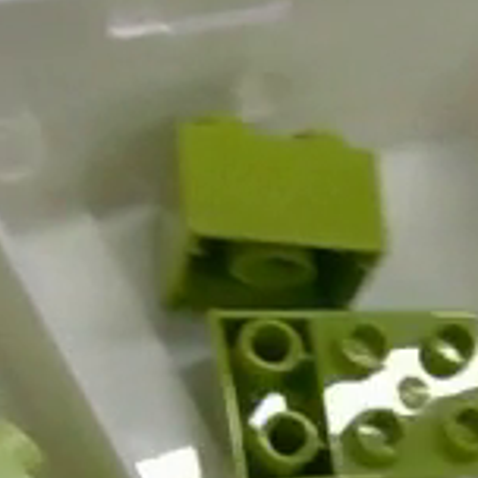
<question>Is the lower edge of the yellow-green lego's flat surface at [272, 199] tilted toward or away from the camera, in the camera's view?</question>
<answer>Toward the camera</answer>
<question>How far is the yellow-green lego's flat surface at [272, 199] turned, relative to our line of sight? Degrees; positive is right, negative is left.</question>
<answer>14</answer>
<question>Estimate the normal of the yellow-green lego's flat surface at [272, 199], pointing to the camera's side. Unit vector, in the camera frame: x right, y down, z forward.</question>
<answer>(0.19, -0.36, -0.91)</answer>
